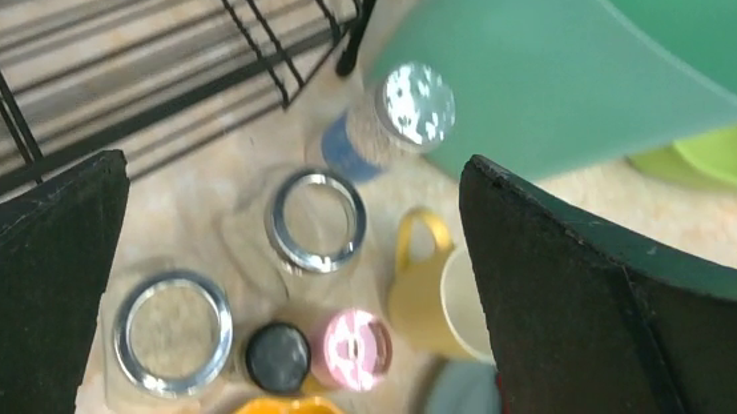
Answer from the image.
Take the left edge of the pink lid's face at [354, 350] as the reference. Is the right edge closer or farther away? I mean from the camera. Farther away.
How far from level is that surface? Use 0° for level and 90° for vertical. 0°.
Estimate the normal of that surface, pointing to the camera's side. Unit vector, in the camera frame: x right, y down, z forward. [0.43, -0.22, -0.87]
